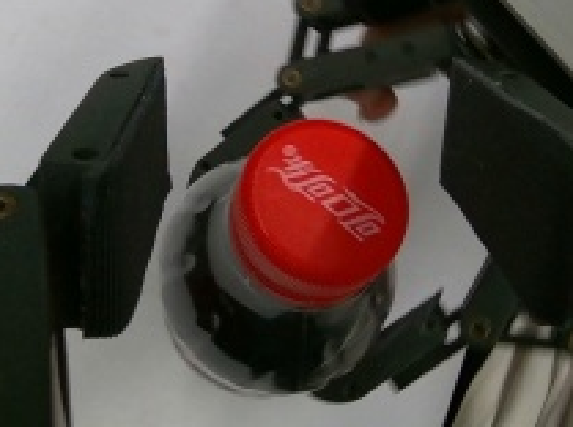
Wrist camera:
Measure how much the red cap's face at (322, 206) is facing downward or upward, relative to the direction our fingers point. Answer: 43 deg up
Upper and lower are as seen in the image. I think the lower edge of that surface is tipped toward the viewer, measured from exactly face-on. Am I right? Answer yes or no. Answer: yes
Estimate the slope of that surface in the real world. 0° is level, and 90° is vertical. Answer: 3 deg
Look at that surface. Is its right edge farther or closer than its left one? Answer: farther
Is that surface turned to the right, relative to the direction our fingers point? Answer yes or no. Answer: yes
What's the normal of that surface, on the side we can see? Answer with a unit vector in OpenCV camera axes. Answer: [0.15, -0.25, -0.96]
